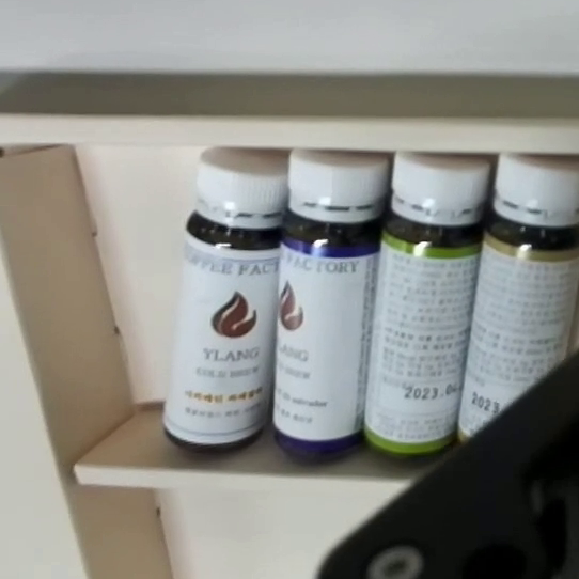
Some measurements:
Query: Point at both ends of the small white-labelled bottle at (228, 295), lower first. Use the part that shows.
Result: (210, 450) and (245, 147)
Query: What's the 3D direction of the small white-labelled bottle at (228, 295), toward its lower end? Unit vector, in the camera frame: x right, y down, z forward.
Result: [-0.09, 0.91, 0.41]
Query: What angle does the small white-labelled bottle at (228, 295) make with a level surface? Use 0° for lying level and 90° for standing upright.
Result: 0 degrees
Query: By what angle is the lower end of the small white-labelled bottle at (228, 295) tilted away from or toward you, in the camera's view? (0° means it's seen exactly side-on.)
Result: Away by 25 degrees
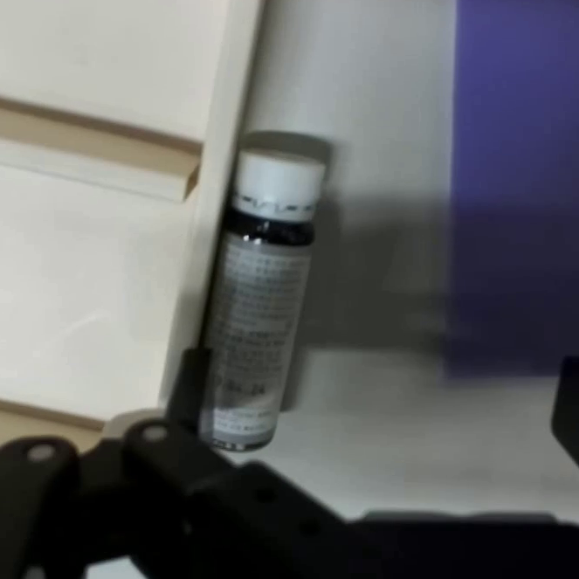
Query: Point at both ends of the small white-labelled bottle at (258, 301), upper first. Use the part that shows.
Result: (279, 151) and (237, 450)
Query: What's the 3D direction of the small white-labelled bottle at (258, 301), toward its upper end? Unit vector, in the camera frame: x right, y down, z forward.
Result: [0.15, -0.95, -0.27]
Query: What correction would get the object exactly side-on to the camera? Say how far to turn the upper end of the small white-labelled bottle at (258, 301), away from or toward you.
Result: Turn it away from me by 18 degrees
